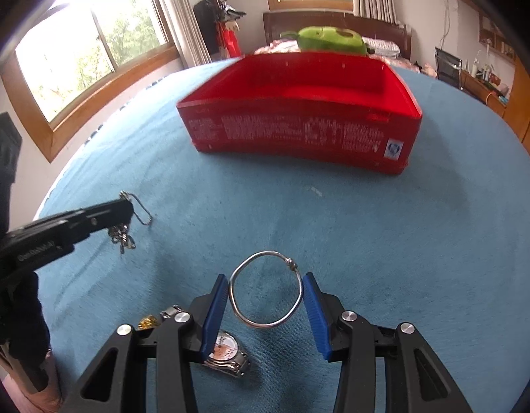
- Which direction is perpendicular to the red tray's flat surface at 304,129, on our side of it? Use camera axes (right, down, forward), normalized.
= x=-0.31, y=0.78, z=-0.55
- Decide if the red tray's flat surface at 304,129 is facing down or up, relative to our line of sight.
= down
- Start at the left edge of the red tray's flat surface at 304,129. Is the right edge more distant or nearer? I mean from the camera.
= nearer
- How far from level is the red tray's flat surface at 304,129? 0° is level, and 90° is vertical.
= 88 deg
